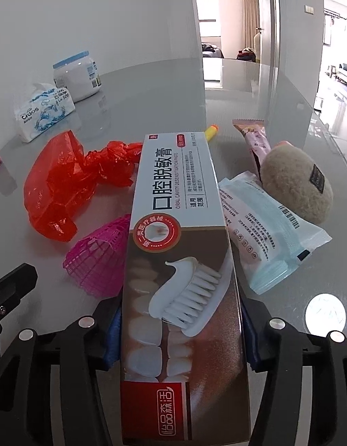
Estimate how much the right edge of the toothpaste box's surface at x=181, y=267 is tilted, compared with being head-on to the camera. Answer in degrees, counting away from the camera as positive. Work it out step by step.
Normal (right, down, forward): [-0.05, -0.61, -0.79]
Result: -1
